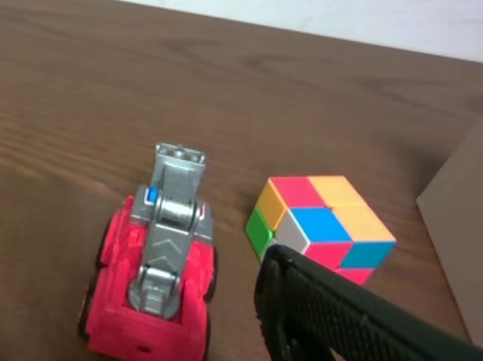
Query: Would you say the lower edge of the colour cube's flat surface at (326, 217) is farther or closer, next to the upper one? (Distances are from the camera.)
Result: Closer.
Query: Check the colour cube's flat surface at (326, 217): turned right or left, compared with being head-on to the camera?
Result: Right.
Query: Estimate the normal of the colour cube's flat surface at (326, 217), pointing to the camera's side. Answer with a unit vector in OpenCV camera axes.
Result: x=0.29, y=-0.72, z=-0.63
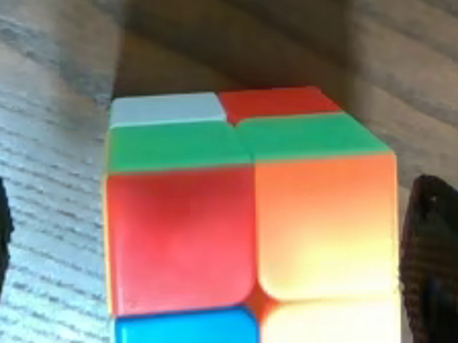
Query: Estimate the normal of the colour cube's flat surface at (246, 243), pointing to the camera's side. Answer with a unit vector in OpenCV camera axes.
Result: x=0.15, y=0.32, z=-0.94
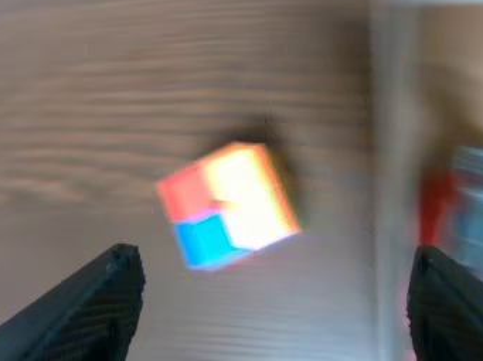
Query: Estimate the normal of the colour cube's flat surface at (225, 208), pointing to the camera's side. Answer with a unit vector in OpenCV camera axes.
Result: x=-0.26, y=-0.09, z=-0.96
